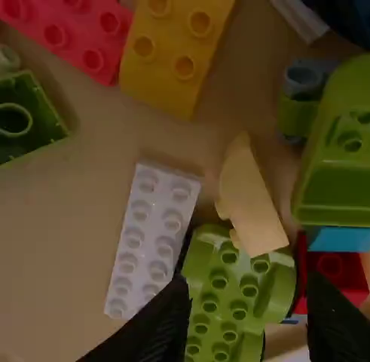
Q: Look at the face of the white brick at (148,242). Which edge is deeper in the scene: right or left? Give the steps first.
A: Normal (right, down, forward): x=-0.26, y=0.29, z=-0.92
Result: Left.
